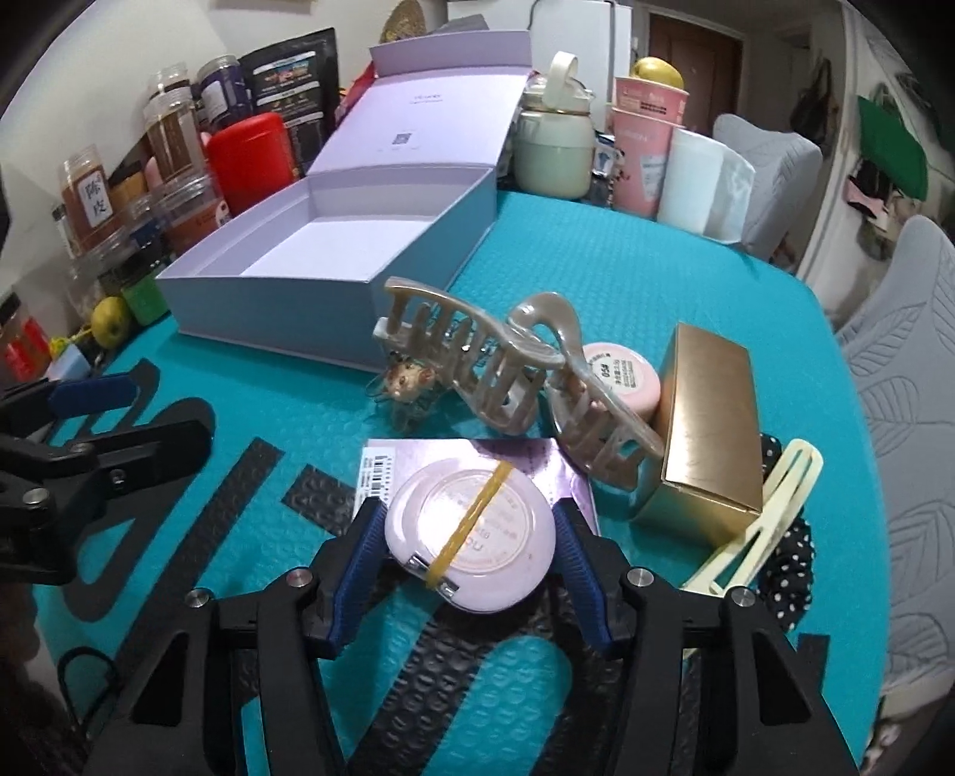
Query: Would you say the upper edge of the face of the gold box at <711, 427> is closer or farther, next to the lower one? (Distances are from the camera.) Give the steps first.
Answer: Normal (right, down, forward): x=-0.04, y=-0.68, z=-0.73
Result: farther
